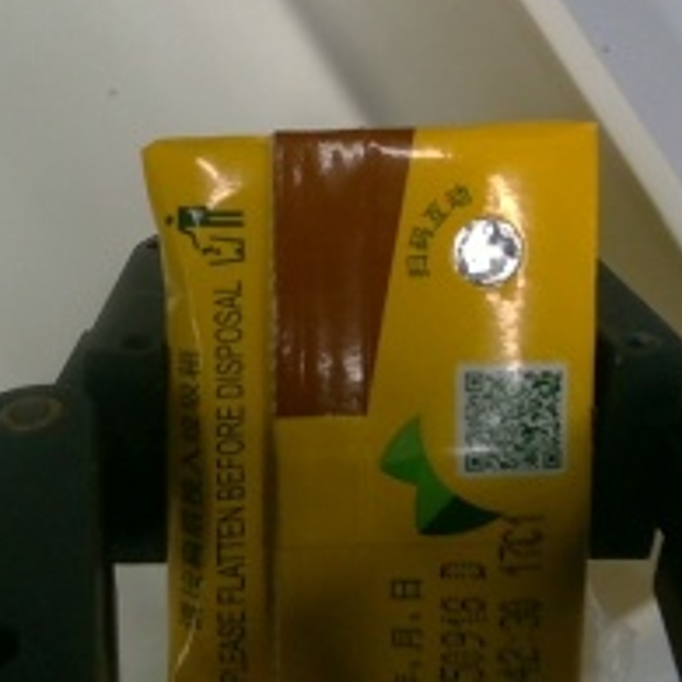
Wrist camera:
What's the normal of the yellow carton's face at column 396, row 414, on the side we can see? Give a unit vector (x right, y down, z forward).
x=0.02, y=0.17, z=-0.99
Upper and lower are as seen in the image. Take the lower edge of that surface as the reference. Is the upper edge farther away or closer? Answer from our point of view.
closer
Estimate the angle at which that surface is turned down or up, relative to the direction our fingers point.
14 degrees up
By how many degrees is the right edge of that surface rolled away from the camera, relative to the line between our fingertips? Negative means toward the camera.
-1
